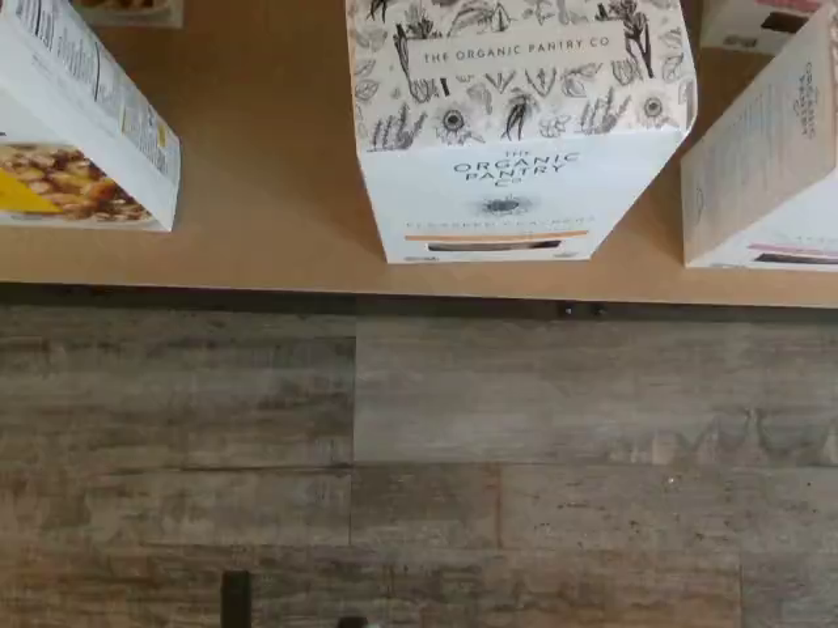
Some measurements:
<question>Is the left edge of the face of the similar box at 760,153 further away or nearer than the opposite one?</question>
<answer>further away</answer>
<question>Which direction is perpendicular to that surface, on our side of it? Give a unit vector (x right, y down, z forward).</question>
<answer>(-1.00, 0.01, 0.03)</answer>
